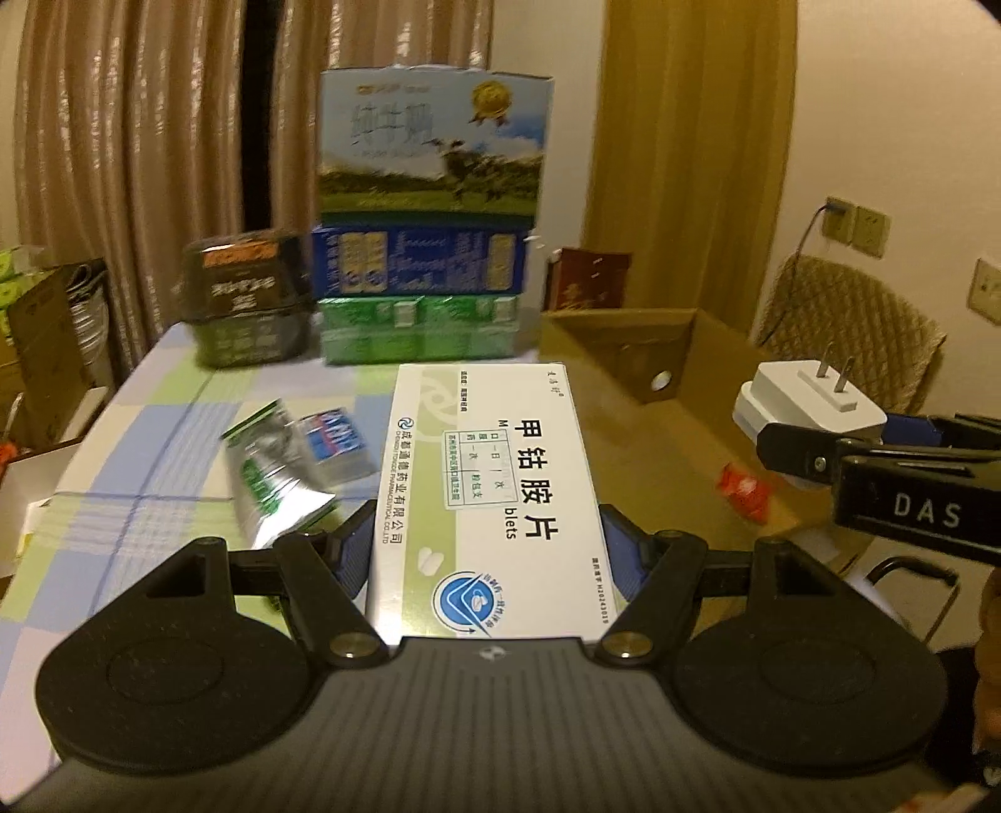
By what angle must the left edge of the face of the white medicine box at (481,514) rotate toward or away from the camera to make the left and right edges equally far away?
turn it away from the camera by 2 degrees
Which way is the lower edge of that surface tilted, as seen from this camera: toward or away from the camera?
toward the camera
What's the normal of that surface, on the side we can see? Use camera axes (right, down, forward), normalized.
x=0.05, y=-0.72, z=-0.69
